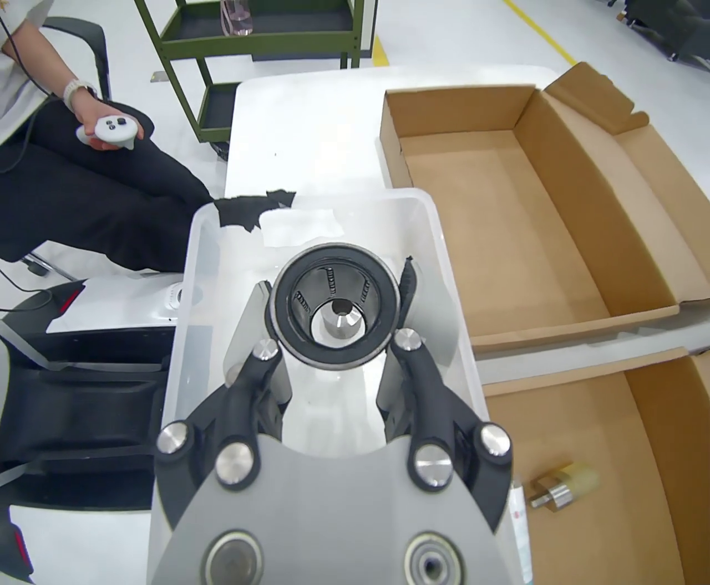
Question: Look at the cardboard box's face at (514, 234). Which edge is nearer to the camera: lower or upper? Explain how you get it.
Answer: Normal (right, down, forward): x=-0.01, y=-0.35, z=-0.94
Result: Lower

